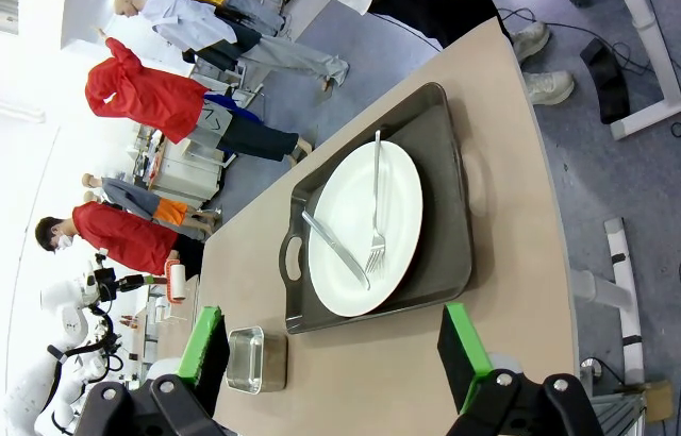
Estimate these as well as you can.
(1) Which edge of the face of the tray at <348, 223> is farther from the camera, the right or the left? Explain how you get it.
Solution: Normal (right, down, forward): [-0.75, -0.26, -0.61]
Result: the left edge
